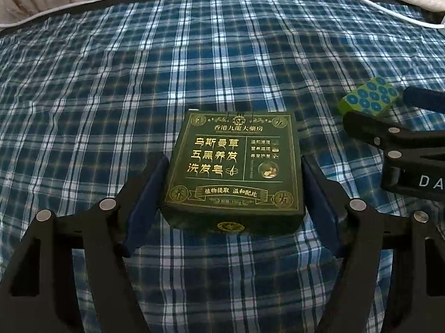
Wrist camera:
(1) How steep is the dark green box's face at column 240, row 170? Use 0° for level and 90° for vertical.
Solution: 3°
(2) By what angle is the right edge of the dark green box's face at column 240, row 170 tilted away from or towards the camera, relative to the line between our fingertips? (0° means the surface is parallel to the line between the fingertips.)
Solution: 2° towards the camera
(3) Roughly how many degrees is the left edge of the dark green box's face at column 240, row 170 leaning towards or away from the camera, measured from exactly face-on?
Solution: 0°
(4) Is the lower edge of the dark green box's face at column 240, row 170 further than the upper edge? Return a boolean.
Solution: false
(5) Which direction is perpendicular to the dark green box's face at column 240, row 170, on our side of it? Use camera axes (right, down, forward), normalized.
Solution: (-0.06, -0.41, -0.91)
